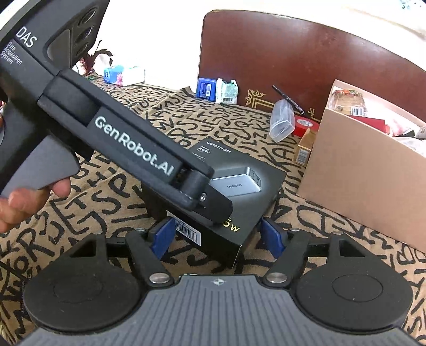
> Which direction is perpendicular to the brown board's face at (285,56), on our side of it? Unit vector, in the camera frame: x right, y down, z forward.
(-0.54, 0.46, -0.70)
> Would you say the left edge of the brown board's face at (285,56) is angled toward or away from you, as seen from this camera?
away
